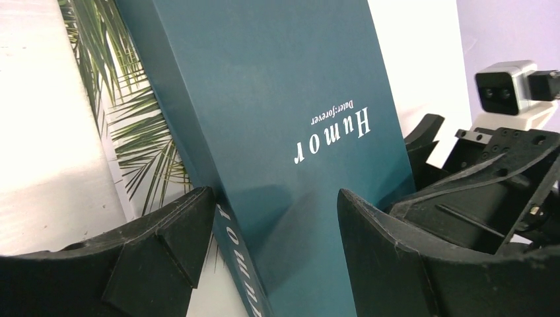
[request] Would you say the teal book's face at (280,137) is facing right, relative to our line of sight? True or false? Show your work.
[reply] Normal (right, down, forward): x=0.62, y=-0.01, z=-0.79
Result: True.
